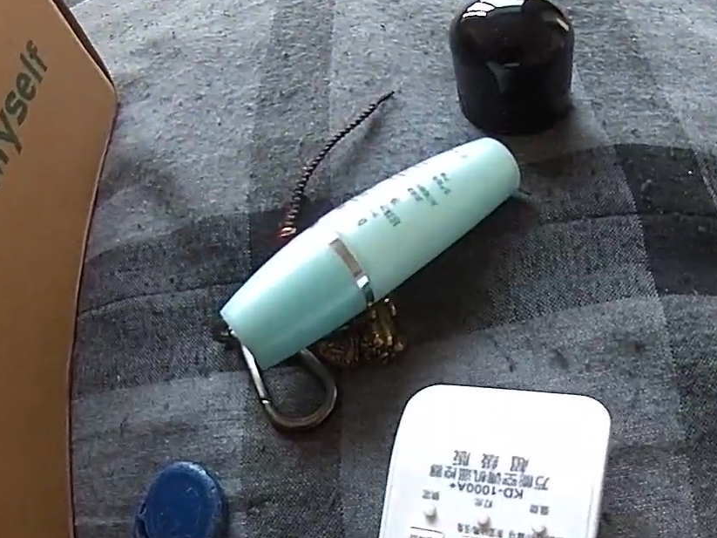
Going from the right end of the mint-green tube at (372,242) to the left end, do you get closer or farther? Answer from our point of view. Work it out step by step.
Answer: Ends: left (242,344); right (509,152)
Axis, right to left (right, down, forward): (-0.78, 0.58, -0.23)
Result: Closer.
